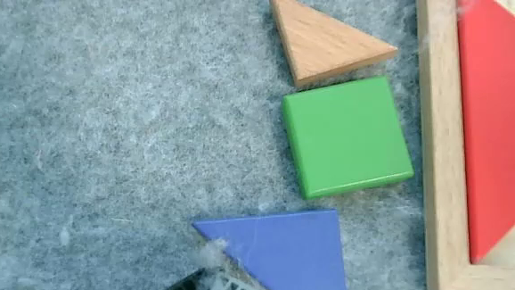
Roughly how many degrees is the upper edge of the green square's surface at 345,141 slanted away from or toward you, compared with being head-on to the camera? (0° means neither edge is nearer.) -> away from me by 18°
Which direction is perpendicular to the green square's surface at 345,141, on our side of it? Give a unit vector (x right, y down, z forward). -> x=0.03, y=-0.30, z=-0.95
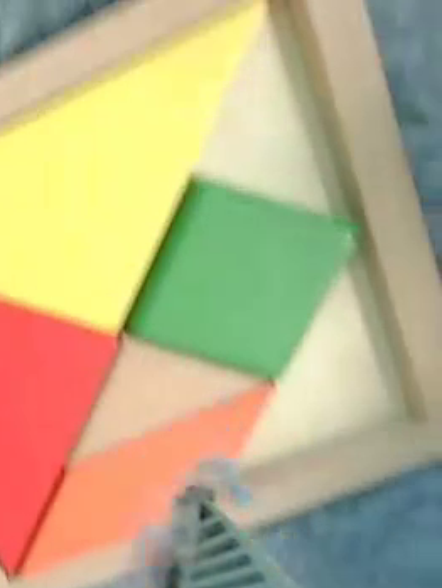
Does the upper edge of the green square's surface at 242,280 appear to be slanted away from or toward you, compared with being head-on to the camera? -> toward me
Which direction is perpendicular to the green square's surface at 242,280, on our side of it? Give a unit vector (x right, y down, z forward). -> x=0.31, y=0.26, z=-0.91
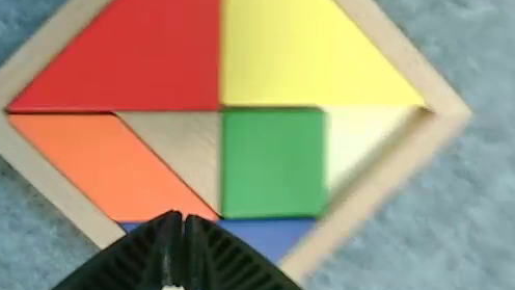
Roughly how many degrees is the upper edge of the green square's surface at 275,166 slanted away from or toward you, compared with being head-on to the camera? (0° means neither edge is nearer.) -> toward me by 9°
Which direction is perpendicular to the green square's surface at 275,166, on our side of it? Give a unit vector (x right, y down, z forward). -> x=0.17, y=0.11, z=-0.98
